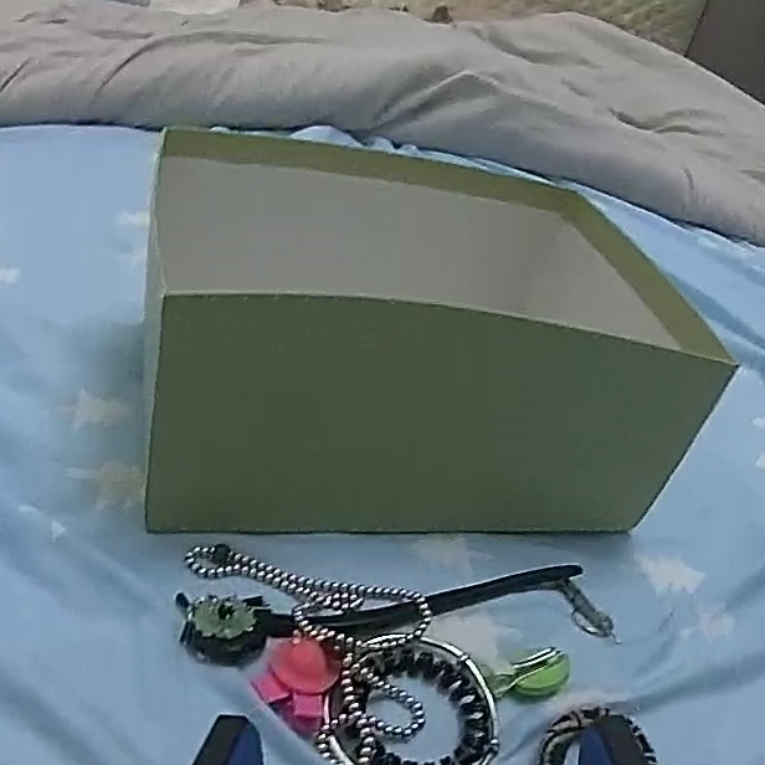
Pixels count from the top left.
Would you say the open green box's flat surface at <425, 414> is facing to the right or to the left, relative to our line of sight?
to the right
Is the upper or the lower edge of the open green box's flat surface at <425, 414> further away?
the lower edge
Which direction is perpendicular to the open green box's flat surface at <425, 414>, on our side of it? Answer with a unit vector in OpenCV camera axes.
(0.24, 0.56, -0.79)
